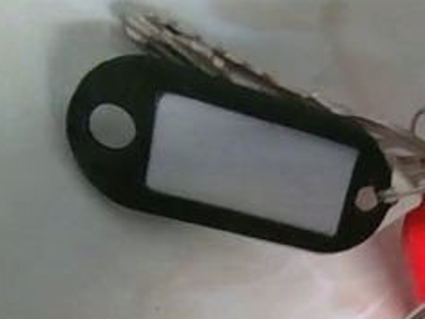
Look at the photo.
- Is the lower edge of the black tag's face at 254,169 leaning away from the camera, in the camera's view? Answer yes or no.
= Yes.
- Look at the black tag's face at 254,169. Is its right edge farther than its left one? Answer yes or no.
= Yes.
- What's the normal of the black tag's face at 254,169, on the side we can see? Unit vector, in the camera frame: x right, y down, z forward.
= [0.14, 0.23, -0.96]
